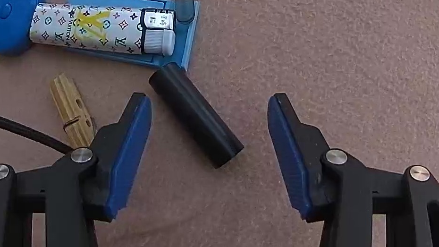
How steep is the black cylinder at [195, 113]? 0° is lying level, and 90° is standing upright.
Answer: 0°
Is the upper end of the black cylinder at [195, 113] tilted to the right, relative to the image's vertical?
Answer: nope
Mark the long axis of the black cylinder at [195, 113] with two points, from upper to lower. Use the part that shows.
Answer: [160, 67] and [231, 159]
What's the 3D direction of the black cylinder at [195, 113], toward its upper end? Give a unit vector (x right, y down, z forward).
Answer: (-0.62, -0.79, 0.02)
